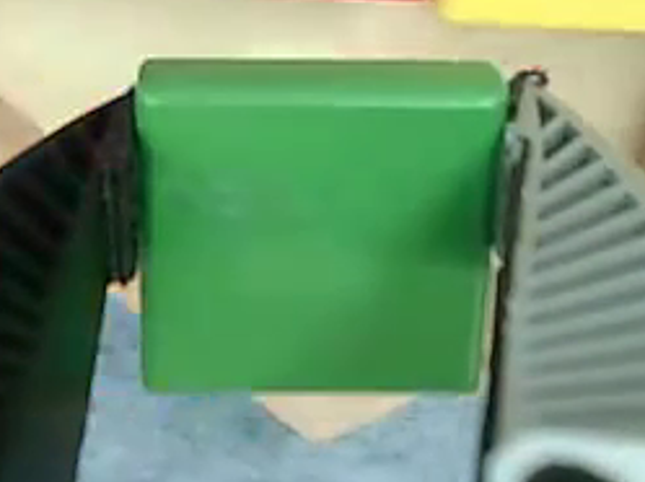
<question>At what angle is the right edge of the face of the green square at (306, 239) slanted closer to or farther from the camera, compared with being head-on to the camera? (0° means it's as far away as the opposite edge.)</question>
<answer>1° farther</answer>
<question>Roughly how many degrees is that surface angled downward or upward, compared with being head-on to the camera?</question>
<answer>33° down</answer>
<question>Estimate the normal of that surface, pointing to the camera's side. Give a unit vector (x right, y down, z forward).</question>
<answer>(0.02, 0.55, -0.83)</answer>
